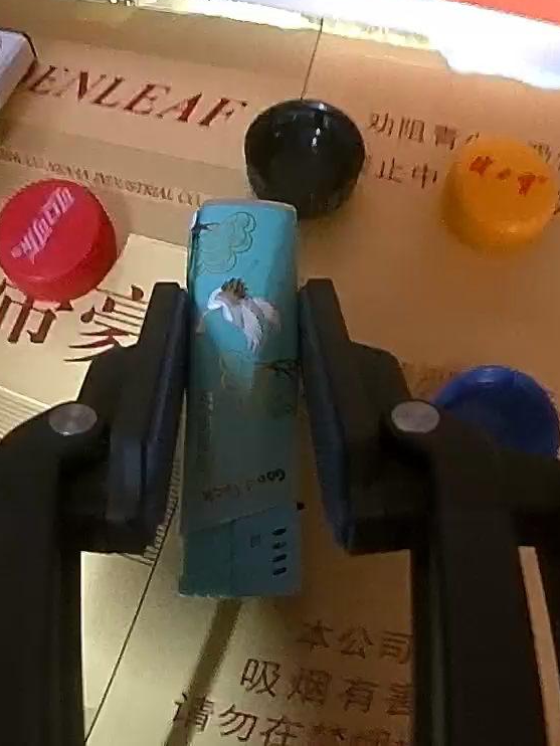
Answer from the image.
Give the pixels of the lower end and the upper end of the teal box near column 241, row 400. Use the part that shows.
column 243, row 599 and column 239, row 198
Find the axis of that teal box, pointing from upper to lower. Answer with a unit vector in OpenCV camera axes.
[0.03, 0.96, -0.27]
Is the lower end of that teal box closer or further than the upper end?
closer
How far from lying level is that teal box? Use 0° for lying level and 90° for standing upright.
1°
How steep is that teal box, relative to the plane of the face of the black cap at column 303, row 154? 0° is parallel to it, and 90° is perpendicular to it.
9°
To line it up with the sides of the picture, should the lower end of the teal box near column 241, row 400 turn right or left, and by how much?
0°
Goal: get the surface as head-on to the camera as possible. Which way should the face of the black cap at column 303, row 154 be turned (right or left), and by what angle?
turn it right by 1°
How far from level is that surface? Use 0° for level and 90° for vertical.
9°
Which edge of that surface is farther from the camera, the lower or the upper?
the upper edge
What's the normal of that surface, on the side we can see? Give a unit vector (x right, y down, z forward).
[-0.05, -0.12, -0.99]
